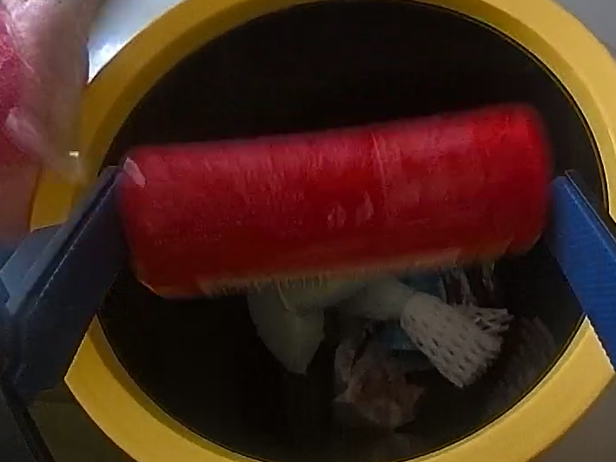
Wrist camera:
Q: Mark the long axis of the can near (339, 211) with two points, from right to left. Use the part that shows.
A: (555, 169) and (121, 232)
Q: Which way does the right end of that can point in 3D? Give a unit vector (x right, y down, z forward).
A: x=0.99, y=-0.14, z=-0.09
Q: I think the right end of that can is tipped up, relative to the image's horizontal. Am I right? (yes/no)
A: yes
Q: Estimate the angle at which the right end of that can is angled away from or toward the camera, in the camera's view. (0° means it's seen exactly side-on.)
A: 2° toward
